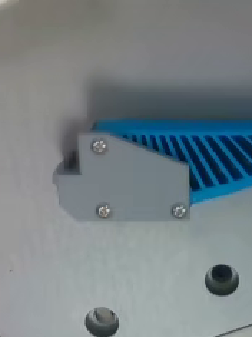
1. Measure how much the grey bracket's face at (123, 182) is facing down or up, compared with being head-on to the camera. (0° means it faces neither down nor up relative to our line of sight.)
14° down
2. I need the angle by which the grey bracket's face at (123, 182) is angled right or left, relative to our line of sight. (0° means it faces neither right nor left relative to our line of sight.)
4° left
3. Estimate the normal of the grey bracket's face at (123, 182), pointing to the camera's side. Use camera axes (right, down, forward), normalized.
x=-0.07, y=0.22, z=-0.97
